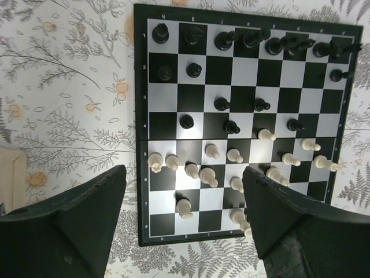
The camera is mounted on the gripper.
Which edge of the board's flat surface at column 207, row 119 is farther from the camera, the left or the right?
the right edge
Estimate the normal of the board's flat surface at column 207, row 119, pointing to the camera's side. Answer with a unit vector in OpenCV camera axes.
(0.18, 0.22, -0.96)
